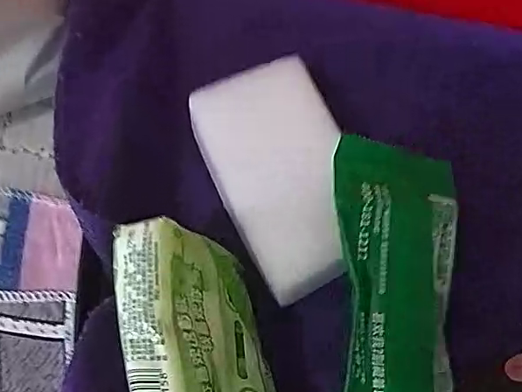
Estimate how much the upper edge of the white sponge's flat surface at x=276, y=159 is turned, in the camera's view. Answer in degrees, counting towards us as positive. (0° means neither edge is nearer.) -26
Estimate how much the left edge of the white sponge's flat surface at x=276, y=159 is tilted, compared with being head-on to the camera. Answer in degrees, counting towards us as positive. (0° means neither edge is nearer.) 0
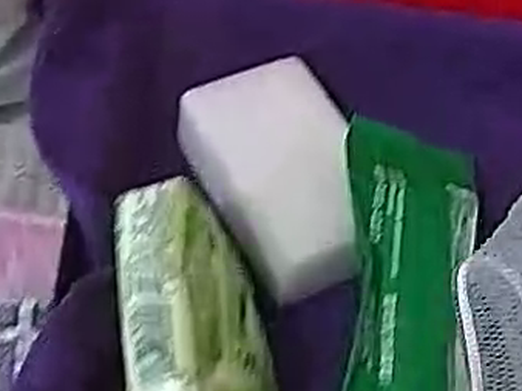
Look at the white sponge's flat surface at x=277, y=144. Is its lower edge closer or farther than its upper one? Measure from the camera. closer
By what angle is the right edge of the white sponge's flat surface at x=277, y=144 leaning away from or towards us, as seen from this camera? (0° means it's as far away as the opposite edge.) 4 degrees away from us
